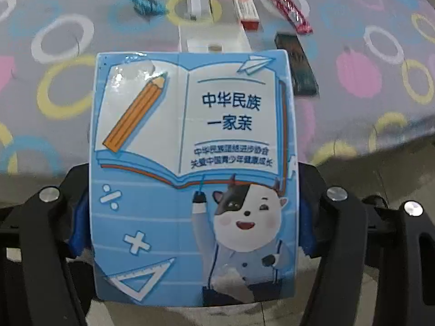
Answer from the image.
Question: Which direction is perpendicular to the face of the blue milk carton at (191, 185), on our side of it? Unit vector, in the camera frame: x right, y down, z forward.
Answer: (0.08, 0.00, -1.00)

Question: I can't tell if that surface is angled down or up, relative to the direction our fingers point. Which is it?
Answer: Up.

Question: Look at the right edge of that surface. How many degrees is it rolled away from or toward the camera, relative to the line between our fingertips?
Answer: Toward by 1 degree.

